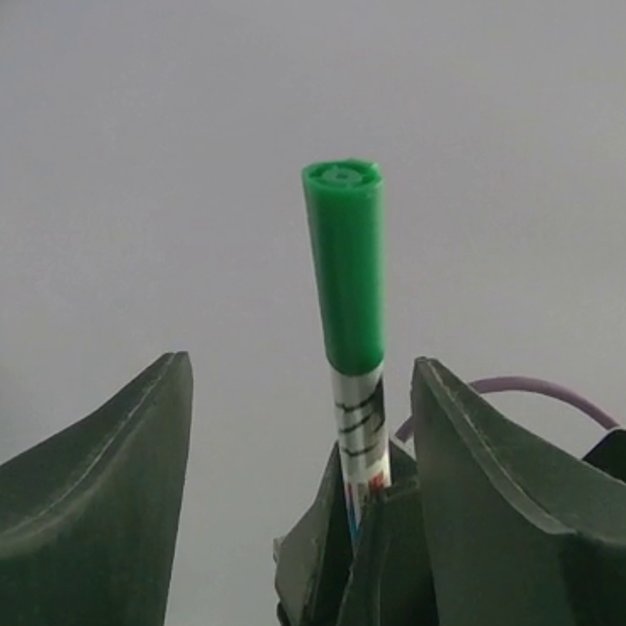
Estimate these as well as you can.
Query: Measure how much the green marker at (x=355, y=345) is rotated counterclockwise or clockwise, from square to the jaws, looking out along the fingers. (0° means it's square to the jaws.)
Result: 5° counterclockwise
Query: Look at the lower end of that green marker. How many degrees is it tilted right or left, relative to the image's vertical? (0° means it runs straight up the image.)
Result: 4° right
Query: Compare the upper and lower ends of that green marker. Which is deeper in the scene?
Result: the lower end
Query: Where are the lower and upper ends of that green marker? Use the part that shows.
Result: (x=370, y=537) and (x=341, y=160)
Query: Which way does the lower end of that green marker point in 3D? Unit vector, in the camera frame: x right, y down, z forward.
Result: [0.09, 0.71, 0.70]
